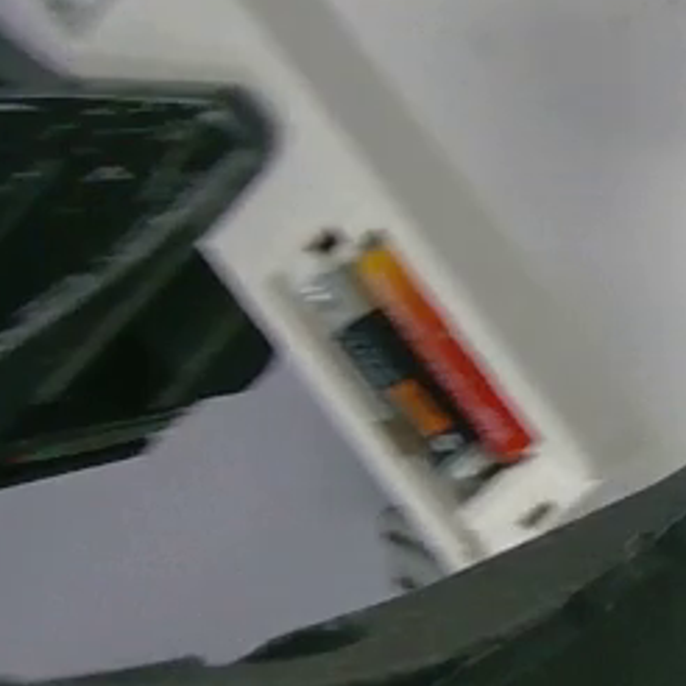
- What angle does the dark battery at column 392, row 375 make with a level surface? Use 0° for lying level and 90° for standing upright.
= 6°
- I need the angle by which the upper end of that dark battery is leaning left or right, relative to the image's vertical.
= 38° left
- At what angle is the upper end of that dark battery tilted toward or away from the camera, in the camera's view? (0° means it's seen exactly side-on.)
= 17° away
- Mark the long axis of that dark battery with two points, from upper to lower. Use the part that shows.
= column 301, row 258 and column 478, row 485
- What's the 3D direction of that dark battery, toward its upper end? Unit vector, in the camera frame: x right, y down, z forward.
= (-0.52, -0.79, 0.33)
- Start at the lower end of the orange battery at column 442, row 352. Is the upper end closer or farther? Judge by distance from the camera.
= farther
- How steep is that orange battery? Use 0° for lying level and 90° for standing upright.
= 6°
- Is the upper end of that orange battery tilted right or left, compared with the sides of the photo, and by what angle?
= 37° left
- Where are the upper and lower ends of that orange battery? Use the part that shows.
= column 358, row 241 and column 521, row 457
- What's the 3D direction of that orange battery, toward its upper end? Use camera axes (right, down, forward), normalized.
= (-0.51, -0.80, 0.30)
